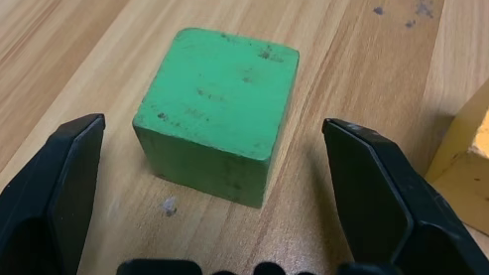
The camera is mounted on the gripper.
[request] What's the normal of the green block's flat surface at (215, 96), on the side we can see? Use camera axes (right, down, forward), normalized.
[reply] (0.01, -0.48, -0.88)
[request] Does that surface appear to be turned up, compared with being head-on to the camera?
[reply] yes
